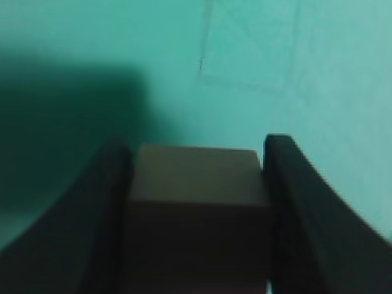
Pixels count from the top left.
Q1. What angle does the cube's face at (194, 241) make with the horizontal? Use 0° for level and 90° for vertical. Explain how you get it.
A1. Normal (right, down, forward): [0.00, 0.33, -0.94]
Up: [-0.02, 0.37, -0.93]
Result: 3 degrees.

